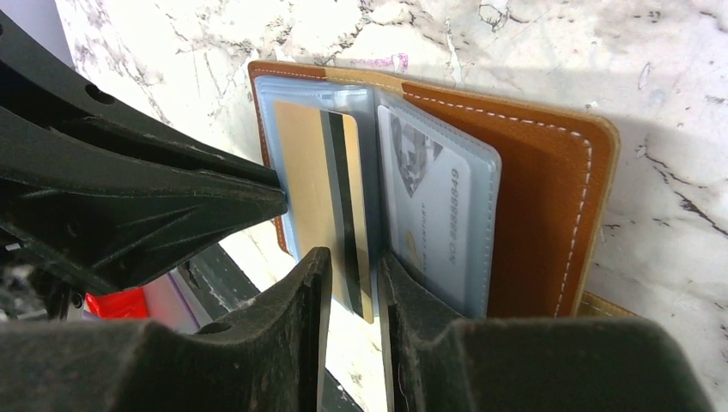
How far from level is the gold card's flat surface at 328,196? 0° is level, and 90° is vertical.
3 degrees
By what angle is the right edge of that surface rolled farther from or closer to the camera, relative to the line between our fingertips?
46 degrees closer
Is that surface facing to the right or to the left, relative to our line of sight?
left
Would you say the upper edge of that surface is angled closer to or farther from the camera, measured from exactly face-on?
closer
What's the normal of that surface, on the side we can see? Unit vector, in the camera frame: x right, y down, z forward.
x=-0.72, y=0.35, z=-0.59
